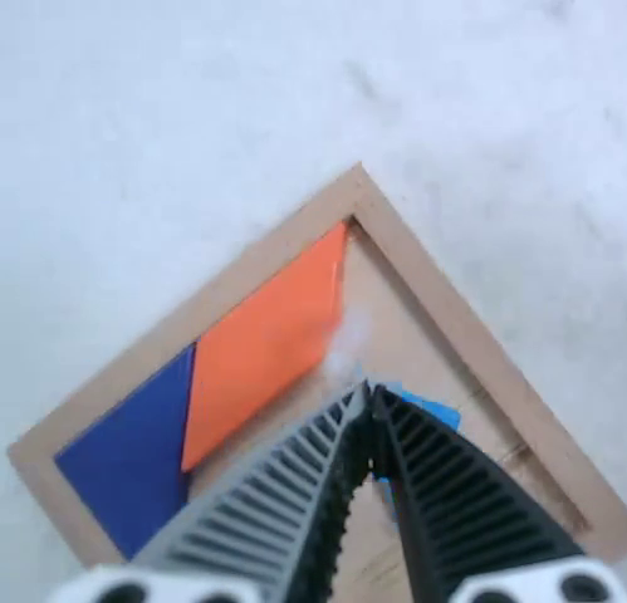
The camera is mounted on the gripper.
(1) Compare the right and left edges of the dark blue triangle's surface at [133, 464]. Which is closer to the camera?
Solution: the right edge
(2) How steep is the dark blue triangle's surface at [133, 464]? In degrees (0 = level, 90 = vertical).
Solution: 4 degrees
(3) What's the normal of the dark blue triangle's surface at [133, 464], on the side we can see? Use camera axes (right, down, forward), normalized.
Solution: x=-0.20, y=-0.01, z=-0.98
